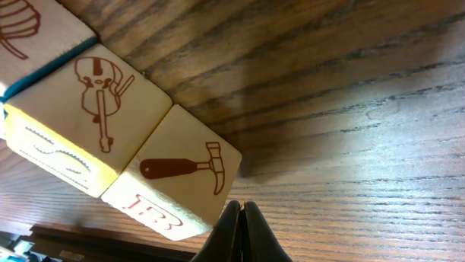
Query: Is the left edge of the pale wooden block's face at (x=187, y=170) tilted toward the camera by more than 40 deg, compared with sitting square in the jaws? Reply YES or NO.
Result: NO
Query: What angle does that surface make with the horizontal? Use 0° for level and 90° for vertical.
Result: 80 deg.
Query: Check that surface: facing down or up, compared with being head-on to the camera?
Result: Up.
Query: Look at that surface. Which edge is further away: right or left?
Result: The right edge.
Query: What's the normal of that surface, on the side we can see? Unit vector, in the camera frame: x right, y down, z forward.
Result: [0.50, -0.30, -0.81]
